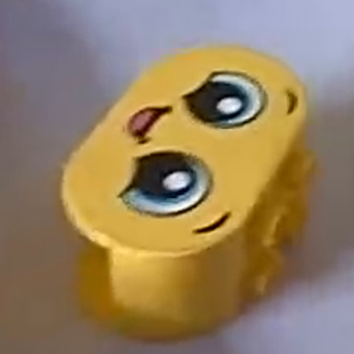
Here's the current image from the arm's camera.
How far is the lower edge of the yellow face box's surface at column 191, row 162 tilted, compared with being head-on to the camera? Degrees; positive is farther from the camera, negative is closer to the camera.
-43

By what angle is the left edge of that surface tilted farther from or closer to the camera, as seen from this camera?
closer by 1 deg

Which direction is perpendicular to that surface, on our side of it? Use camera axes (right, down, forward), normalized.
[0.00, -0.66, -0.75]

